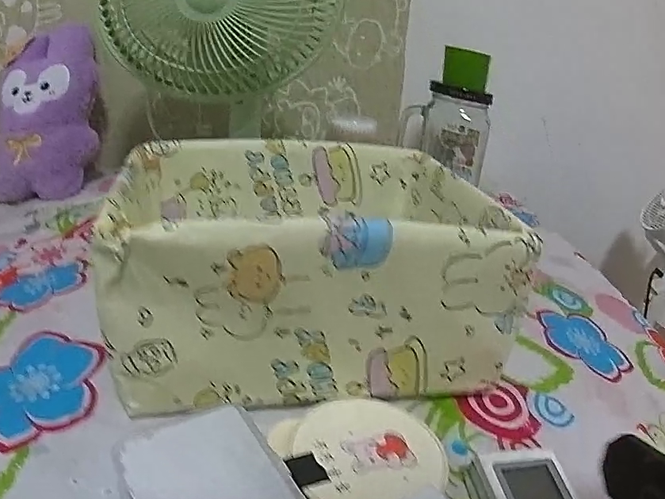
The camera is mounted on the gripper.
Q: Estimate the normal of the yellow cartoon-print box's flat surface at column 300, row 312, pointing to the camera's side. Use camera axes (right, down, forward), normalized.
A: [0.23, 0.46, -0.86]
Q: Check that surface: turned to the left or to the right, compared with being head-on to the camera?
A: Right
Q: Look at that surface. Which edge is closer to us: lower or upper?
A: Upper
